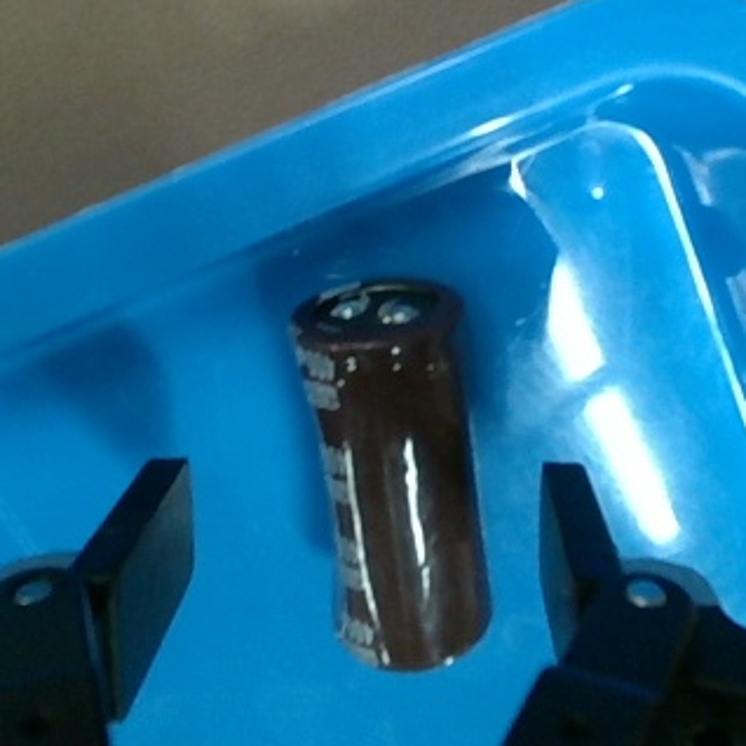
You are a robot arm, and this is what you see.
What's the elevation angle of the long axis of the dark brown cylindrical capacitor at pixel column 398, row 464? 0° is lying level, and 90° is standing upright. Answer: 2°
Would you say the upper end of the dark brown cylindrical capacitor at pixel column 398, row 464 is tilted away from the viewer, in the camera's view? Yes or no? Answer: No
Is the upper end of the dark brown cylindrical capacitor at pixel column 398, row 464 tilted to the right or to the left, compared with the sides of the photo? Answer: To the left
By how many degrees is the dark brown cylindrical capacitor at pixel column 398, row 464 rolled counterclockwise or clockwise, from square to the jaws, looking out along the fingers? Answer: Counterclockwise by 7°
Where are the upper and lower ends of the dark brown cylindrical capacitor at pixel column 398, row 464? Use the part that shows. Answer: column 368, row 282 and column 433, row 666
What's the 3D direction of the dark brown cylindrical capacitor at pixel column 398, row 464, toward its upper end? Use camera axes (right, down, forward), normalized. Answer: [-0.16, -0.89, -0.44]
